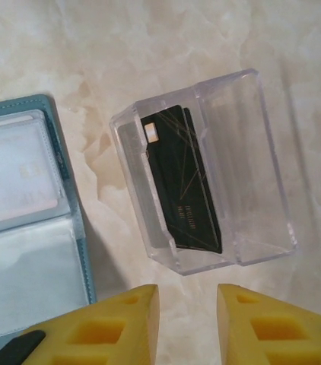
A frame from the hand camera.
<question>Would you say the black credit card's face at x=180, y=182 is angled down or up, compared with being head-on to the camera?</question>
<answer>Down.</answer>
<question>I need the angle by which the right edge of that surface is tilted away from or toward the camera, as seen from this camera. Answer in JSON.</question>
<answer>{"direction": "toward", "degrees": 39}</answer>
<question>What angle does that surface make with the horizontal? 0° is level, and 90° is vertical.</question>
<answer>47°.</answer>
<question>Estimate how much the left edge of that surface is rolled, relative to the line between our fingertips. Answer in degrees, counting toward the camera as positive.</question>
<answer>-37</answer>
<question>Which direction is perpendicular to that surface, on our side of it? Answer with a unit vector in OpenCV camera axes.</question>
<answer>x=-0.66, y=0.26, z=-0.71</answer>
